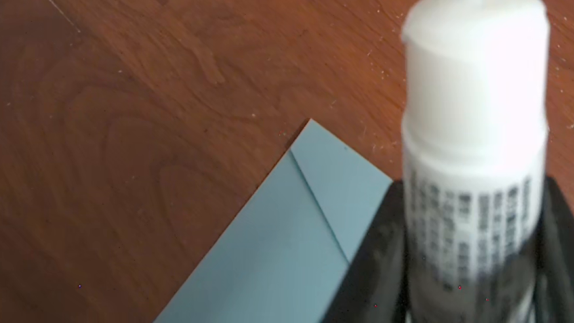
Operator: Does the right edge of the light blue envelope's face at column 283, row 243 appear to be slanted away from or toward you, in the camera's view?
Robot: Toward me.
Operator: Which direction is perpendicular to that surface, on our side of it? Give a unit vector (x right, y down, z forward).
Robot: [-0.16, -0.23, -0.96]
